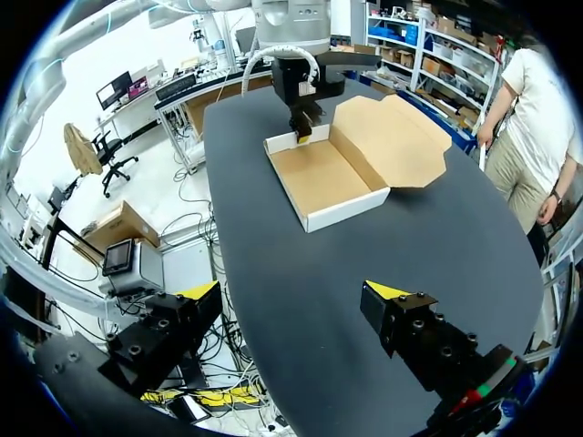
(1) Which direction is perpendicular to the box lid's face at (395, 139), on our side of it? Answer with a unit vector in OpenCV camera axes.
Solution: (-0.38, -0.40, -0.83)
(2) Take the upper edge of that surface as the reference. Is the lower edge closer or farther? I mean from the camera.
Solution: Closer.
